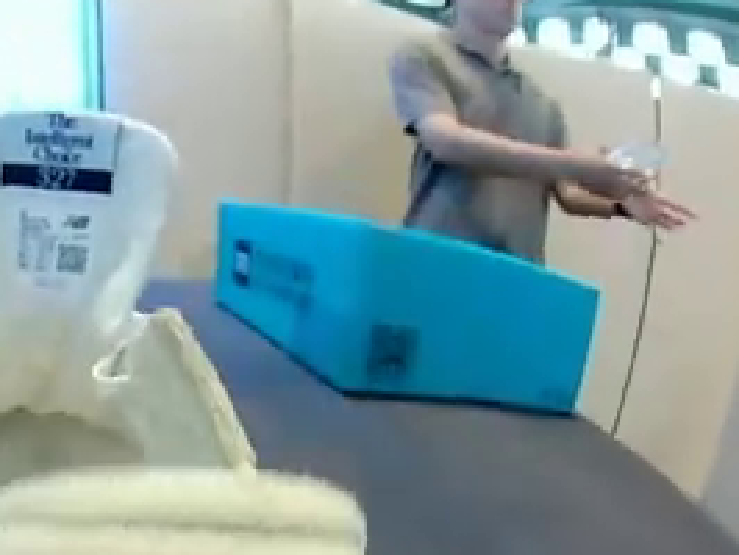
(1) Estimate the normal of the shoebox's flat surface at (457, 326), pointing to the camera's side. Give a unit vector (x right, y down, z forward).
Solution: [0.50, 0.17, -0.85]
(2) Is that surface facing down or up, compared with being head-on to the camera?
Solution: Down
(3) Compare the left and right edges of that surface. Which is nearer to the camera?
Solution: Left
